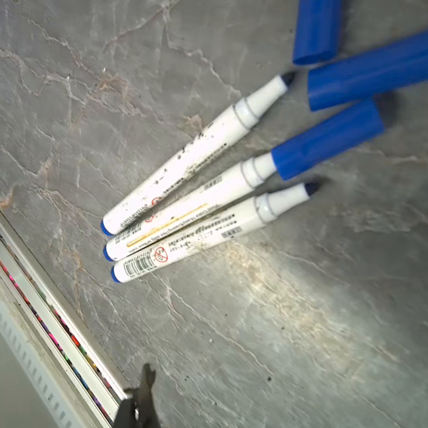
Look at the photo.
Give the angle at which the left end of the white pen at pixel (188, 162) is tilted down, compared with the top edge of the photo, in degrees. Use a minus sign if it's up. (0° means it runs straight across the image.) 40
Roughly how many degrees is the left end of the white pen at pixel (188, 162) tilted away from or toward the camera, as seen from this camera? away by 27°
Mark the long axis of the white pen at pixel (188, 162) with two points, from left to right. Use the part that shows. (103, 232) and (294, 73)
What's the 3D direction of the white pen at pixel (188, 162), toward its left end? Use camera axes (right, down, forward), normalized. [-0.78, 0.47, 0.41]
